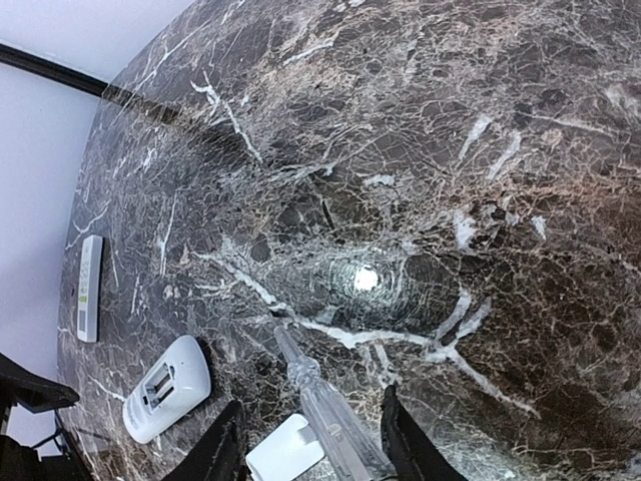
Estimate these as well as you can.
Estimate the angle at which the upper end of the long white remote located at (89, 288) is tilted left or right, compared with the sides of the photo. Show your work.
Ends: upper (94, 235); lower (87, 341)
Result: Right by 4 degrees.
